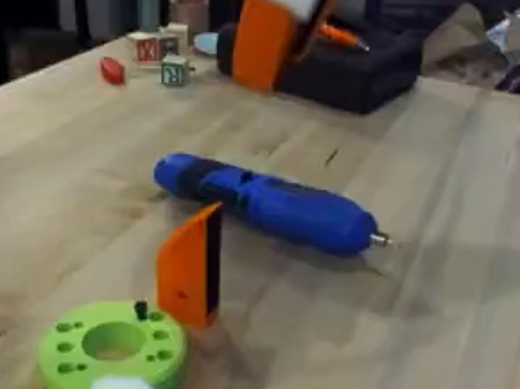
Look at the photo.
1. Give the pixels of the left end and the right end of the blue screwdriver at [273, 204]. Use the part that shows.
[157, 162] and [388, 244]
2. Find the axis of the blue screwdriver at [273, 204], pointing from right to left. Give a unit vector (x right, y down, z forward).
[-0.83, -0.29, 0.47]
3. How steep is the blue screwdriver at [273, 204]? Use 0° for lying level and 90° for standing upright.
1 deg
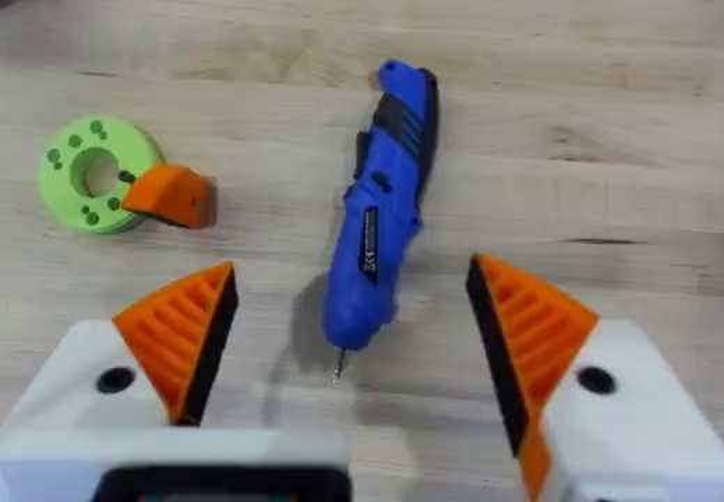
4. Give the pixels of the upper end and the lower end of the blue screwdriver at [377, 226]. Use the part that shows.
[420, 66] and [334, 381]
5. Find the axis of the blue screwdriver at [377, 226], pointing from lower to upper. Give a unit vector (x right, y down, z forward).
[0.26, -0.96, 0.12]
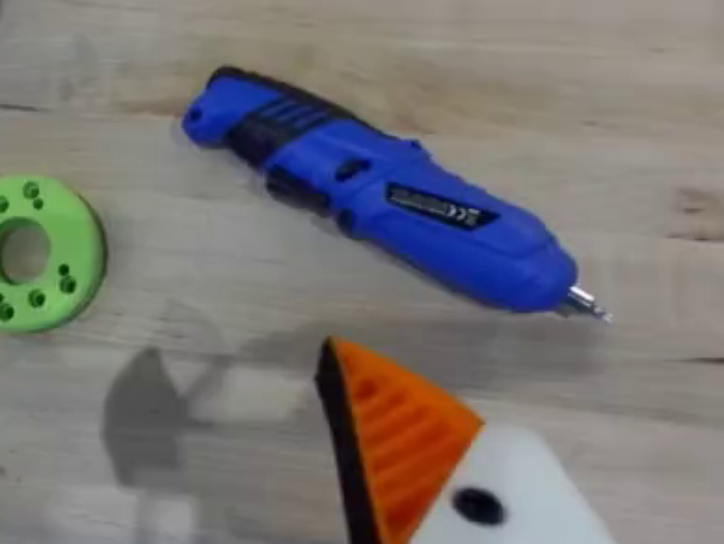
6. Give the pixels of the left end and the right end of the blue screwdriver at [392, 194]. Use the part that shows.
[202, 83] and [609, 321]
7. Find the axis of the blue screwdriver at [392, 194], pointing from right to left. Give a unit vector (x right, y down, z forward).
[-0.84, -0.55, -0.01]
